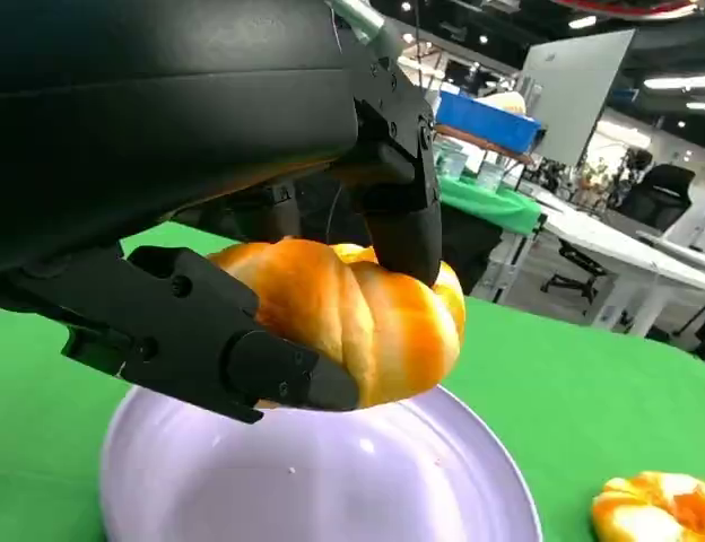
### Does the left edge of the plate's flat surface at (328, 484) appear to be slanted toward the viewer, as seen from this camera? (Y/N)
Y

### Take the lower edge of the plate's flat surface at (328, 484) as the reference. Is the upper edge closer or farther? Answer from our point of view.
farther

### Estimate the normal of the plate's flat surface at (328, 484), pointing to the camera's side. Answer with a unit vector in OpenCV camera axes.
(0.28, -0.90, -0.34)

